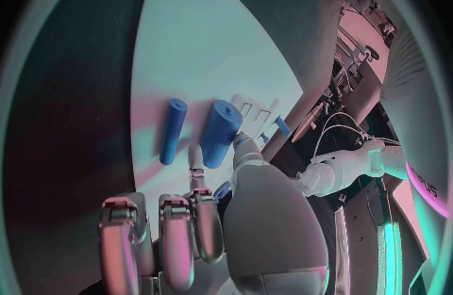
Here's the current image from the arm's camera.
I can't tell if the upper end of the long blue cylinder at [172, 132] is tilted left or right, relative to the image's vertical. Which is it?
Right.
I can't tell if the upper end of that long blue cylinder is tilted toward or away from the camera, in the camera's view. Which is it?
Toward.
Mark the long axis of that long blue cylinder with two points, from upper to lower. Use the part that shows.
[179, 100] and [166, 164]
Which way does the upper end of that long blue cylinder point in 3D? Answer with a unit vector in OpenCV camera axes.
x=0.47, y=-0.72, z=-0.51
